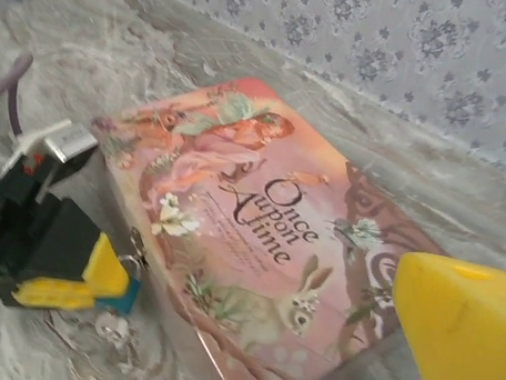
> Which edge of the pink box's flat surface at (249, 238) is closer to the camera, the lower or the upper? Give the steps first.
Normal (right, down, forward): (0.16, -0.64, -0.75)
Result: Lower
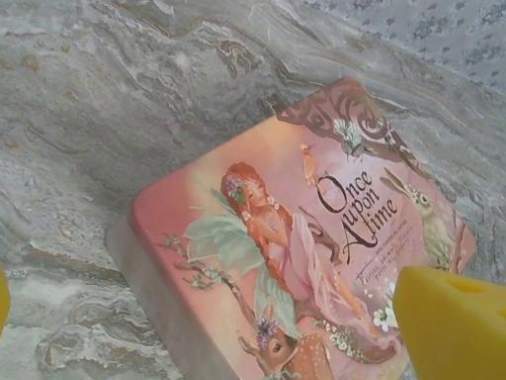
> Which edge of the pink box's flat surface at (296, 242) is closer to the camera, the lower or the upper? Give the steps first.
Normal (right, down, forward): (0.54, -0.31, -0.78)
Result: Lower
